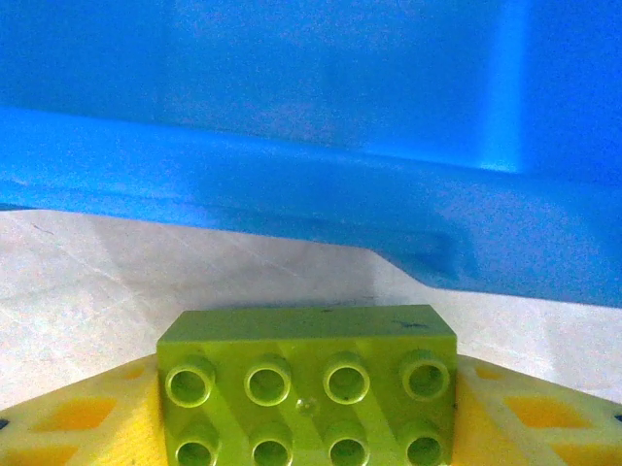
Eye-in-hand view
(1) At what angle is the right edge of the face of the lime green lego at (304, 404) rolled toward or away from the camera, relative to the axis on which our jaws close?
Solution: Toward the camera by 2°.
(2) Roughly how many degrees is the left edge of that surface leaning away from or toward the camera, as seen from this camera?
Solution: Away from the camera by 2°.
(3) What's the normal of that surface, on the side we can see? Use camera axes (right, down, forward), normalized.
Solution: (-0.01, 0.02, -1.00)
